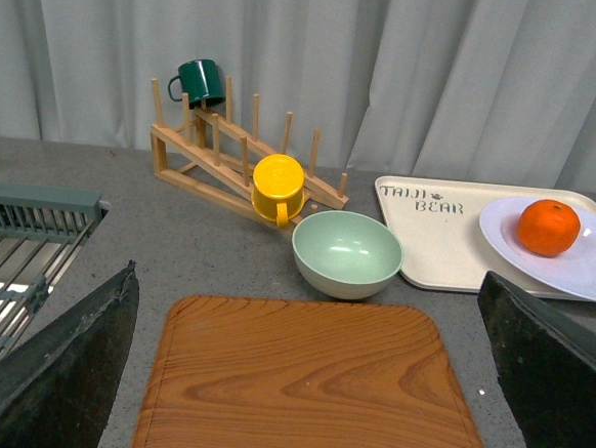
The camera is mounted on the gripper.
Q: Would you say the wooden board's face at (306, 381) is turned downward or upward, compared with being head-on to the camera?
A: Upward.
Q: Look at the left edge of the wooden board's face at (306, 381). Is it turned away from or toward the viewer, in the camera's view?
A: Toward the viewer.
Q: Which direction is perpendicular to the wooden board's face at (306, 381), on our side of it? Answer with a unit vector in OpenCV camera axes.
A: x=0.11, y=-0.80, z=-0.59
